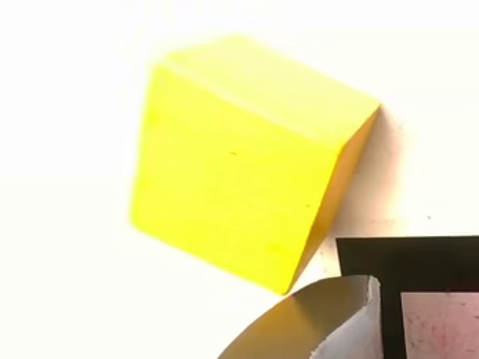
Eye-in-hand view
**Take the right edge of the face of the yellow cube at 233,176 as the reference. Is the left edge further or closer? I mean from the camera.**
Further.

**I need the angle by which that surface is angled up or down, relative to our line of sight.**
Down by 19°.

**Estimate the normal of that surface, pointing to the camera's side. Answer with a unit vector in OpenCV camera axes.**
[-0.38, 0.30, -0.87]

